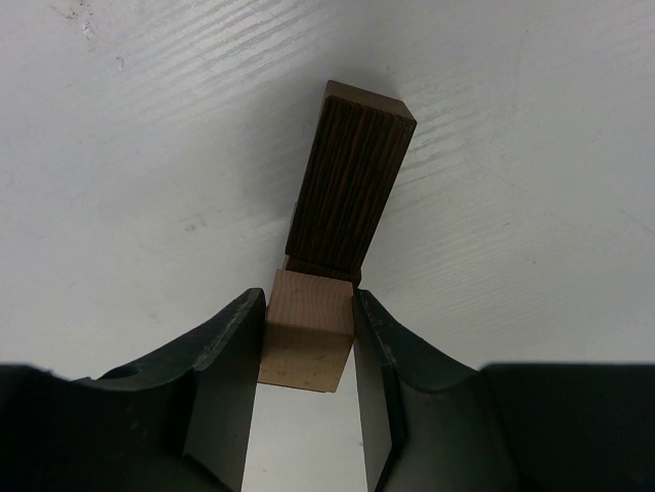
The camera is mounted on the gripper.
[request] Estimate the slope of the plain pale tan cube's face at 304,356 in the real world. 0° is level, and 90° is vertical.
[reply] 3 degrees
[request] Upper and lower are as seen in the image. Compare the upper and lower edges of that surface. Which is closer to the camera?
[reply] Upper
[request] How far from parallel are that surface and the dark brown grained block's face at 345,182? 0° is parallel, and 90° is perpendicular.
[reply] 3 degrees
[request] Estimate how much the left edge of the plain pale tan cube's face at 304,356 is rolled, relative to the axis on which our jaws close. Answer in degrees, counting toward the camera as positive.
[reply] 1
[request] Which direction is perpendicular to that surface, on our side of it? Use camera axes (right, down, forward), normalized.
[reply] [0.01, 0.48, -0.88]
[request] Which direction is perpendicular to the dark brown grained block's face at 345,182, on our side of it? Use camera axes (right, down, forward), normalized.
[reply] [-0.01, 0.51, -0.86]
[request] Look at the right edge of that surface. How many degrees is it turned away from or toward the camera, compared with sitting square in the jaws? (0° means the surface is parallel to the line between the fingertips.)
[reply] Toward by 1 degree
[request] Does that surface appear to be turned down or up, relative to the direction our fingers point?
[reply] Up
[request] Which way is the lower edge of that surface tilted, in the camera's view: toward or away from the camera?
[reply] Away
